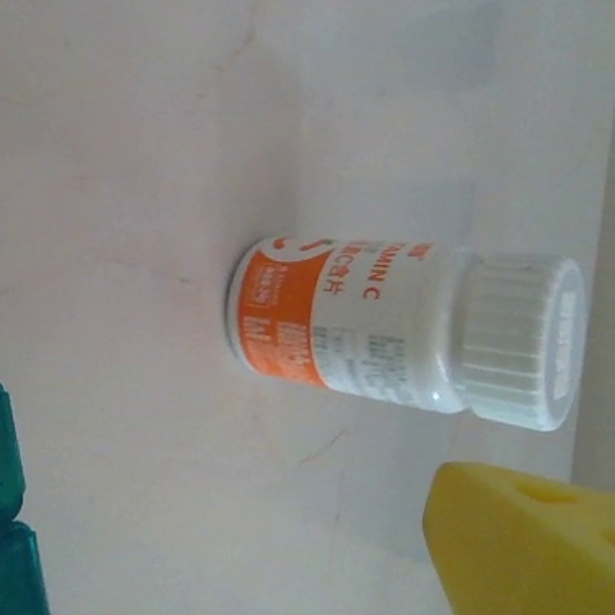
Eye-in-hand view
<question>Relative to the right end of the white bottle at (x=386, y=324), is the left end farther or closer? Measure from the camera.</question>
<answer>farther</answer>
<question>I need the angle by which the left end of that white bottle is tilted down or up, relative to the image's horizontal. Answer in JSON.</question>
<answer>{"direction": "up", "degrees": 9}</answer>
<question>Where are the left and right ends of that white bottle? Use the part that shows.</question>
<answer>(x=227, y=298) and (x=583, y=357)</answer>
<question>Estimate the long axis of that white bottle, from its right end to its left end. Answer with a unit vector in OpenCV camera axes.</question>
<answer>[-0.88, -0.14, 0.44]</answer>
